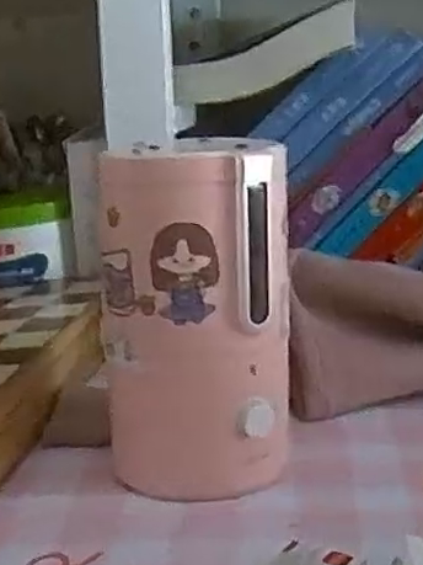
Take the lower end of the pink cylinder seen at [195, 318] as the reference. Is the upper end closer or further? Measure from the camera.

Closer.

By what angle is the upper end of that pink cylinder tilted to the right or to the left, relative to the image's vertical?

To the left by 4°.

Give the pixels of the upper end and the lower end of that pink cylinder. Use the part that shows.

[185, 139] and [207, 499]

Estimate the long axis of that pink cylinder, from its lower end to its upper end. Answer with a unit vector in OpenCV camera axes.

x=-0.06, y=-0.97, z=-0.24

